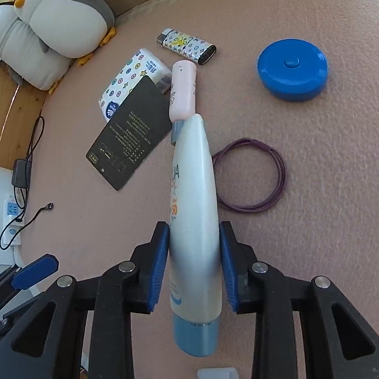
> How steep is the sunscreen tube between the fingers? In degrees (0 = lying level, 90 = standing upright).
2 deg
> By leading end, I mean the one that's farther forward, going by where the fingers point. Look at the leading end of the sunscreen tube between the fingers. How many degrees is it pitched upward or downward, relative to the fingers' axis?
60 deg up
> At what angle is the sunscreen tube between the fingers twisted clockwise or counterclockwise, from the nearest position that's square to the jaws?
2 deg CCW
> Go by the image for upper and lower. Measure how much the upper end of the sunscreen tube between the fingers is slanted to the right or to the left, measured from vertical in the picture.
1 deg left
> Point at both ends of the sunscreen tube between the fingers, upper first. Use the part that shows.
(191, 114) and (197, 356)
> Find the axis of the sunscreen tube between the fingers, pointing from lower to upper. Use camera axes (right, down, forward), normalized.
(-0.02, -0.98, 0.20)
